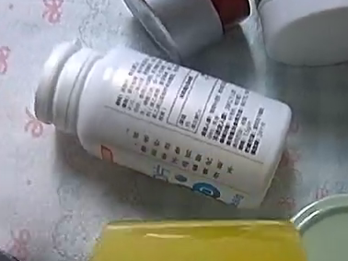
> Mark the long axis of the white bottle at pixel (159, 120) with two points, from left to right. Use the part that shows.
(41, 73) and (276, 169)
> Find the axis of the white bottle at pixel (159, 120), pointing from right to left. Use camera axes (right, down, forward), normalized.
x=-0.91, y=-0.38, z=0.14
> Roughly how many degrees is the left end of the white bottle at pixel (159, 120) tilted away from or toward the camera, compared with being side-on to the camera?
11° away from the camera.
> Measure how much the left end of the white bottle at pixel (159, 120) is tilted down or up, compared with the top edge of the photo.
22° up.
